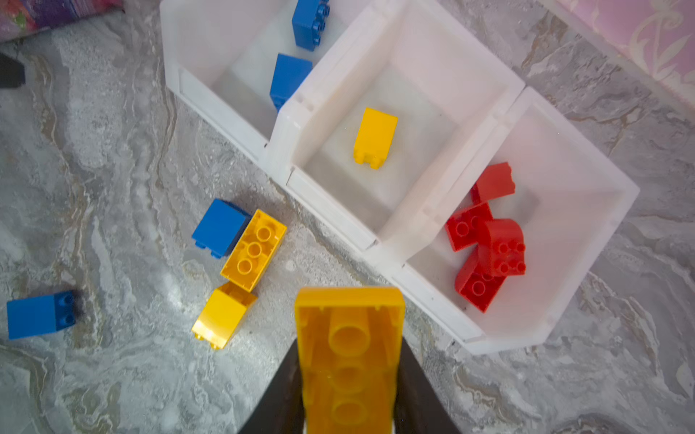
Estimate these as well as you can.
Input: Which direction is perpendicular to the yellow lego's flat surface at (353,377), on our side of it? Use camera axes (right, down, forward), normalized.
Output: [0.01, 0.29, -0.96]
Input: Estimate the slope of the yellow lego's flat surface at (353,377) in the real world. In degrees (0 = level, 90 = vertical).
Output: 19 degrees
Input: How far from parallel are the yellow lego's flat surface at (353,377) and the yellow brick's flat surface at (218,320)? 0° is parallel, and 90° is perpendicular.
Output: 19 degrees
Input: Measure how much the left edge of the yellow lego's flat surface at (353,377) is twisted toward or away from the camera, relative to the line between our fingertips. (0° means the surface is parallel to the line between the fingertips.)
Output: 1 degree toward
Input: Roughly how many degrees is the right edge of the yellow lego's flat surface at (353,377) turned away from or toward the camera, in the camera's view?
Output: 3 degrees away
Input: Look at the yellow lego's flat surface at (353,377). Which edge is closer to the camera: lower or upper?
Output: Upper
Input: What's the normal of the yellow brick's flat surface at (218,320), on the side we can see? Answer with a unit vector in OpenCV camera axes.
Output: [0.07, -0.04, -1.00]
